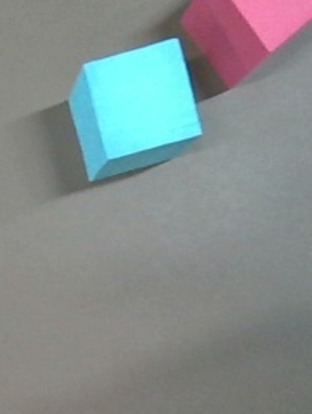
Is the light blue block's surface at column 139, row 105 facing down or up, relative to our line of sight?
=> up
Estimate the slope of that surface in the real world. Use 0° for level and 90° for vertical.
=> 1 degree
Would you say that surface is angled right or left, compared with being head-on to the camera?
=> right
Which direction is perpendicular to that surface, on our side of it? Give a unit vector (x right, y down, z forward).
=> (0.28, -0.16, -0.95)
